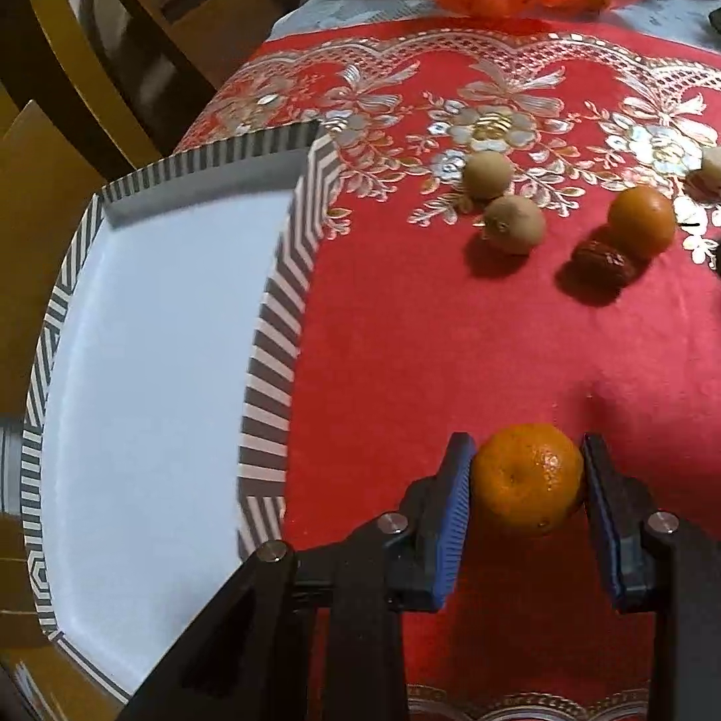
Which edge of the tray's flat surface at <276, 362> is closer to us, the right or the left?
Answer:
the left edge
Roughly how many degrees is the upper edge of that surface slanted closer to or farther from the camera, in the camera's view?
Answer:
2 degrees closer to the camera
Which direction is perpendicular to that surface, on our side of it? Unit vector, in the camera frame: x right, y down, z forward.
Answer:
x=0.95, y=0.01, z=-0.31
